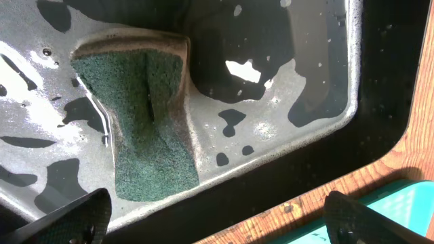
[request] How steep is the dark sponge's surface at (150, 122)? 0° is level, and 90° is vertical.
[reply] 4 deg.
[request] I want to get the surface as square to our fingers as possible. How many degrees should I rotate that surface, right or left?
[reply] Turn it 18 deg left.
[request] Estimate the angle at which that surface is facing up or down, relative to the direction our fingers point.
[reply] 7 deg down.
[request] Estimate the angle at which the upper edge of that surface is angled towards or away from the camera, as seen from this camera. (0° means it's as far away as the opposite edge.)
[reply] 31 deg towards.
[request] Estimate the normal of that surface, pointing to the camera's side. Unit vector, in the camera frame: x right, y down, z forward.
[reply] (0.29, 0.52, -0.80)
